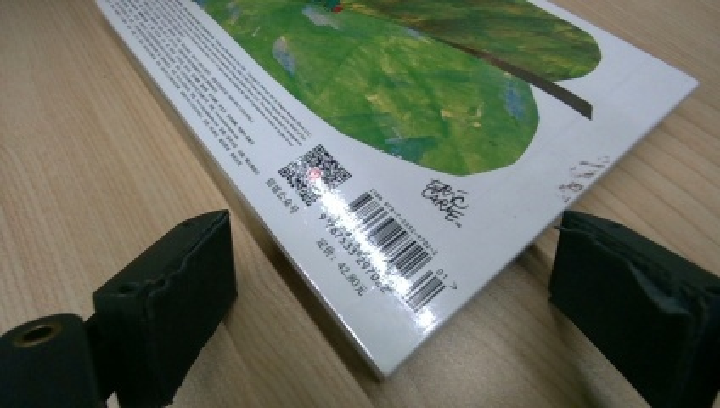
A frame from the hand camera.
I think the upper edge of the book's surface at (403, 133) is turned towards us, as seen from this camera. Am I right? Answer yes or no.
No.
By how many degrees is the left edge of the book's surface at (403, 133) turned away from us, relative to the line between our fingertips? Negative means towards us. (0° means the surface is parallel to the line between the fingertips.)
5
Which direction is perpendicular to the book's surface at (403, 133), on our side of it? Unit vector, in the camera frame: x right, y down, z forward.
(-0.07, -0.46, -0.89)
